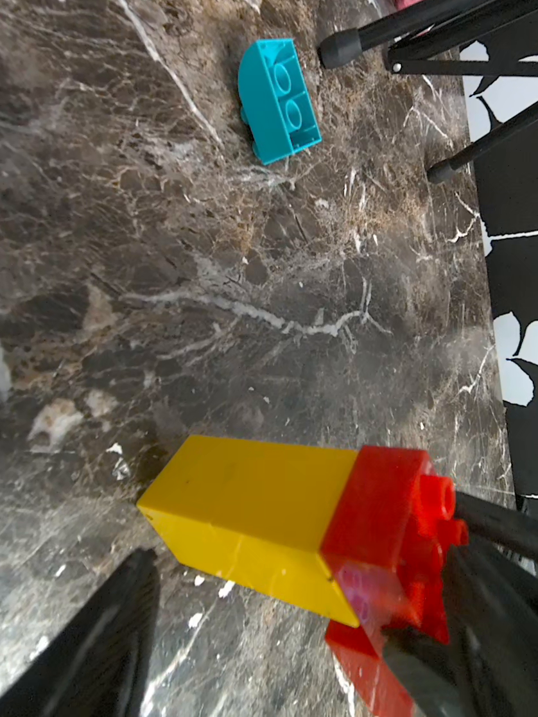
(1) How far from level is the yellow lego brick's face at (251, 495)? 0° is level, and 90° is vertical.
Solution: 90°
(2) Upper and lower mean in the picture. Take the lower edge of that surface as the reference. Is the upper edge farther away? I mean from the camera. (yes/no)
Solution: Yes
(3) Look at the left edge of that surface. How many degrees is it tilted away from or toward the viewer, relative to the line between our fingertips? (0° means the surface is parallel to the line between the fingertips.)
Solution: Away from the viewer by 27°
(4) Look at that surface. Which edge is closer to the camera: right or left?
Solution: The right edge
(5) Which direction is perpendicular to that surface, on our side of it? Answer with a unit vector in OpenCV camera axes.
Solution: [-0.48, -0.70, -0.53]
